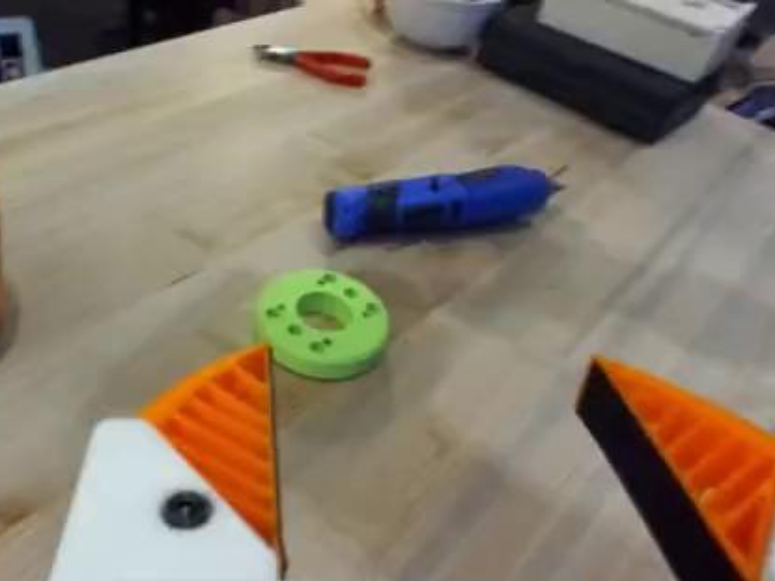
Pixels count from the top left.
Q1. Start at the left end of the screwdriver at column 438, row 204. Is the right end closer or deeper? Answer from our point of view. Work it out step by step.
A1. Ends: right column 561, row 188; left column 325, row 219
Axis, left to right (right, down, forward): (0.89, -0.14, 0.43)
Result: Deeper

